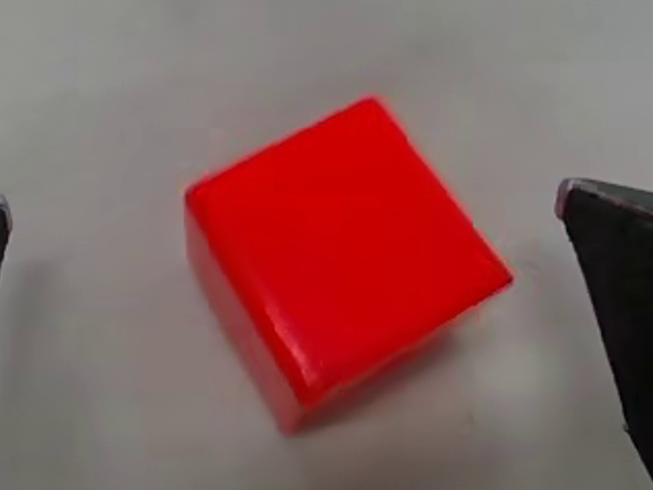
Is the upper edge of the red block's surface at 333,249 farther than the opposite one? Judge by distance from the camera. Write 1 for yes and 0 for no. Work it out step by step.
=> Normal (right, down, forward): x=0.08, y=-0.37, z=-0.92
Result: 1
